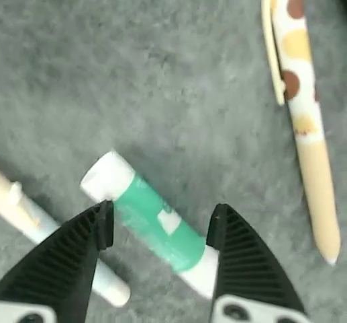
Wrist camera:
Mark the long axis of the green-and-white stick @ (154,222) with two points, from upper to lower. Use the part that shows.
(96,161) and (219,290)

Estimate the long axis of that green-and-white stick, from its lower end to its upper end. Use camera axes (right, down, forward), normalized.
(-0.63, -0.72, -0.28)

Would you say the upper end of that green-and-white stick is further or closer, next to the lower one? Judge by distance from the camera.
closer

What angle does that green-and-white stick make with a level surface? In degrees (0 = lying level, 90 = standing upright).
5°

